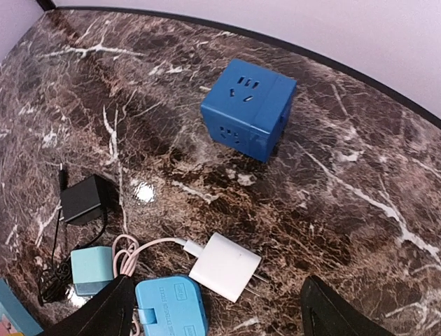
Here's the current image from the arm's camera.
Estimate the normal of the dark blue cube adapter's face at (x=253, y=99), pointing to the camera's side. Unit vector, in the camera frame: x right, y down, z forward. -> x=-0.13, y=-0.30, z=-0.95
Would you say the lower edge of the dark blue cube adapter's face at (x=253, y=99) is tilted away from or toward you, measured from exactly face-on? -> toward
